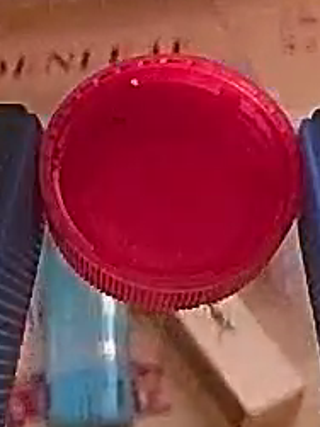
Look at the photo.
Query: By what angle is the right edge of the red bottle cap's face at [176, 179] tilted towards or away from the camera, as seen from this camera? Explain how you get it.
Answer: Normal (right, down, forward): (-0.03, -0.04, -1.00)
Result: 1 degree towards
